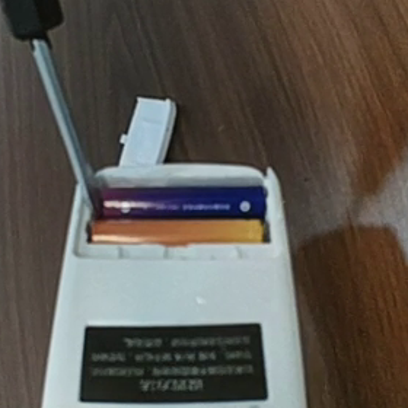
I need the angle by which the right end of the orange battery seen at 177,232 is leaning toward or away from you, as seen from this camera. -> 0°
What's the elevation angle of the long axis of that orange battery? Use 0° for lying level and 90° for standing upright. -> 42°
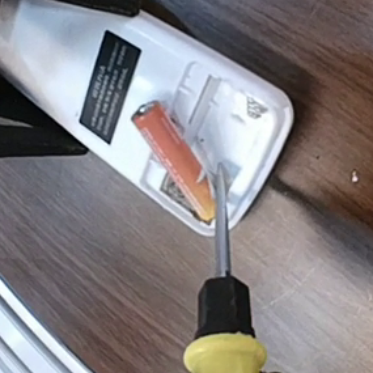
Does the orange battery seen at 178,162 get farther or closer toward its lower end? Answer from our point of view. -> farther
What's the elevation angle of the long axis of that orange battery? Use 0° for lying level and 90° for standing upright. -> 20°
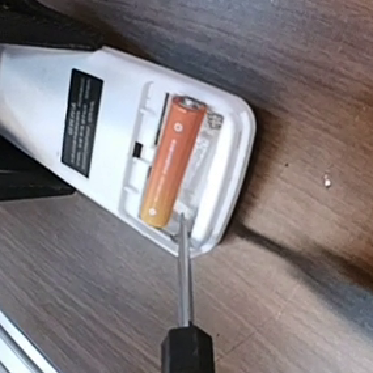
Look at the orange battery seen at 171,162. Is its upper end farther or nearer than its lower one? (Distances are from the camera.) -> nearer
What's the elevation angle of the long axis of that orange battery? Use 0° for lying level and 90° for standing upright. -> 5°
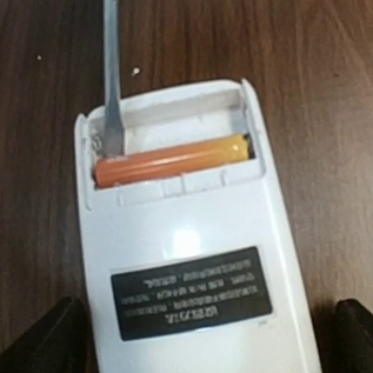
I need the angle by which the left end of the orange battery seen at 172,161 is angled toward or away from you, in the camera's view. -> away by 8°
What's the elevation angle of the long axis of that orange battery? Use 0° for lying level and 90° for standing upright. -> 0°
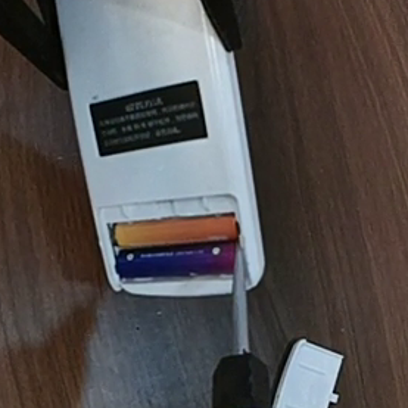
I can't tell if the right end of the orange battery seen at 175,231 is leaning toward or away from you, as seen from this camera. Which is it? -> toward
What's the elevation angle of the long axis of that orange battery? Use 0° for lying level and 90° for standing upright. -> 41°
